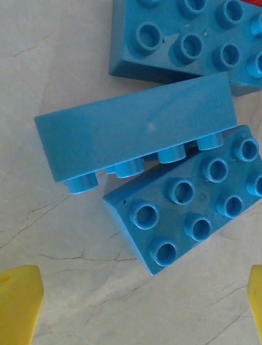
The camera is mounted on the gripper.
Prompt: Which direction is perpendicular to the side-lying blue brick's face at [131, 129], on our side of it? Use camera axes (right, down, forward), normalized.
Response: (0.30, 0.07, -0.95)

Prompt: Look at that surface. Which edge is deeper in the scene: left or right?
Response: Right

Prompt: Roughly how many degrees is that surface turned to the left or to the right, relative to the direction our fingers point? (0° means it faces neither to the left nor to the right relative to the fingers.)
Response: Right by 21 degrees

